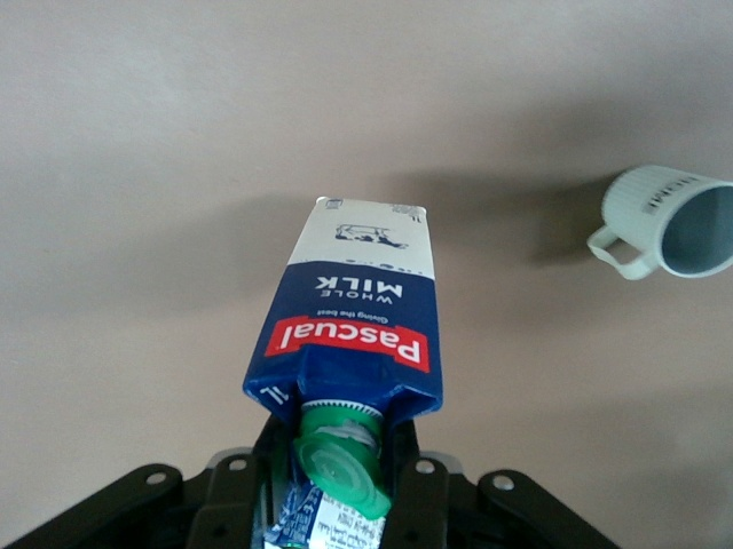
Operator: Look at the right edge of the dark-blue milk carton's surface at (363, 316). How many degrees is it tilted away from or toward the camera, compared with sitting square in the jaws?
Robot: 3° away
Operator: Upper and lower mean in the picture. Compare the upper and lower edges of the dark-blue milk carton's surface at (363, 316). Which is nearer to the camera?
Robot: lower
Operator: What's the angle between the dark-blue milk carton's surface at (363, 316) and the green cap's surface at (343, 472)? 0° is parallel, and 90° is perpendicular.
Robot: 77°
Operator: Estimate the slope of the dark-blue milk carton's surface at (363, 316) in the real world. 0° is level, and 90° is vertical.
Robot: 80°
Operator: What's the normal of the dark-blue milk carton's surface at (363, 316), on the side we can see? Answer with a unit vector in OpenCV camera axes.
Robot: [0.03, -0.83, -0.55]
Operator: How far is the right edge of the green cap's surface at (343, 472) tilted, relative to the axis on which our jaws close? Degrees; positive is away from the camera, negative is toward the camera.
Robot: -21
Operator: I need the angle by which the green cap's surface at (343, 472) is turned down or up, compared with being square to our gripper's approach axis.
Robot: 13° down
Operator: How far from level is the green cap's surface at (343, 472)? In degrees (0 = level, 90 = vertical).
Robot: 23°
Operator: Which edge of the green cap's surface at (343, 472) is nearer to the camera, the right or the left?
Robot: right
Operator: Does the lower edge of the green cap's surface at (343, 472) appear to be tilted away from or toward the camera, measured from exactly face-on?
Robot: away
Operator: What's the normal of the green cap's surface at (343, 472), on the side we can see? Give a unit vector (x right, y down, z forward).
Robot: [-0.36, 0.29, -0.88]
